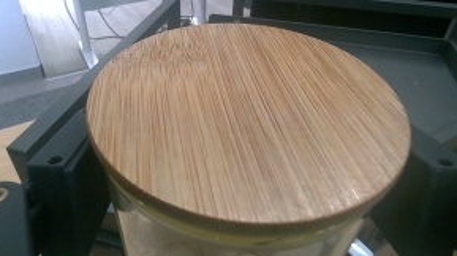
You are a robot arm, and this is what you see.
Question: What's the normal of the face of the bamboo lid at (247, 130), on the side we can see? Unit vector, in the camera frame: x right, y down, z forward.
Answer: (0.08, -0.71, -0.70)

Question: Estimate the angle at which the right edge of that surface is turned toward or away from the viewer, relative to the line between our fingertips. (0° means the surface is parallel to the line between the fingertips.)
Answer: away by 2 degrees

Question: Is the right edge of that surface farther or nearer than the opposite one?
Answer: farther

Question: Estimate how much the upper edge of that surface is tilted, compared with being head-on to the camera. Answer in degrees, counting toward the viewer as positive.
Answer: -45

